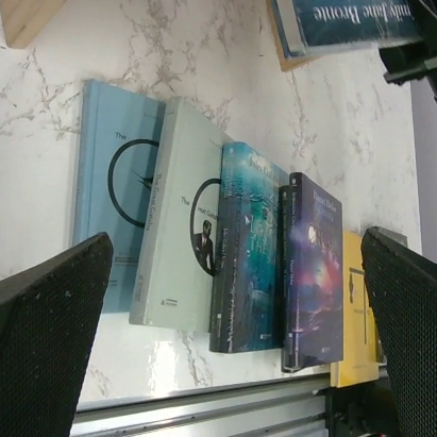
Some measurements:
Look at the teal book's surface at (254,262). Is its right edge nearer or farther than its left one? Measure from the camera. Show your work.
Normal (right, down, forward): (0.83, -0.05, -0.55)
Result: Farther.
